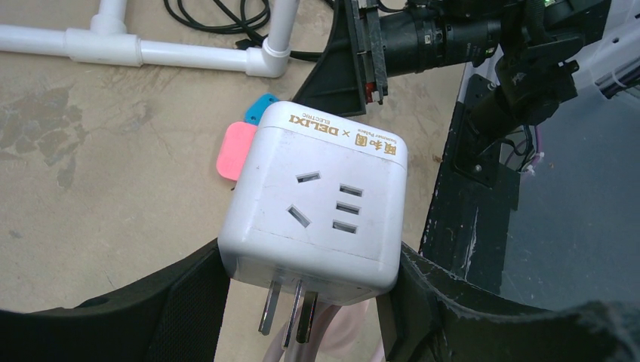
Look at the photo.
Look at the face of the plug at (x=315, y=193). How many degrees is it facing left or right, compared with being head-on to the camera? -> right by 11°
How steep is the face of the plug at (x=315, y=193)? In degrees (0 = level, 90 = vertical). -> 5°
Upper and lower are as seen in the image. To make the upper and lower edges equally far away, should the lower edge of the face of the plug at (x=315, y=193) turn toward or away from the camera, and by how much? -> turn it away from the camera by 24°
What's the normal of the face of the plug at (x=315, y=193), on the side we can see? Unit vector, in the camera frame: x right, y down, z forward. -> x=0.19, y=-0.43, z=-0.88
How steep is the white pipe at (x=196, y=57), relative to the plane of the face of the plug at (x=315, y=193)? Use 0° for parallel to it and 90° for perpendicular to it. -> 6°
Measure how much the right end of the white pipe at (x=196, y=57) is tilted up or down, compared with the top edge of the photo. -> down by 5°
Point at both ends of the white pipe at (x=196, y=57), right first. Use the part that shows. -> (x=247, y=61) and (x=140, y=51)
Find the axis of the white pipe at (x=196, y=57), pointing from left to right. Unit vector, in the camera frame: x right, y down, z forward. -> x=0.94, y=-0.02, z=0.33
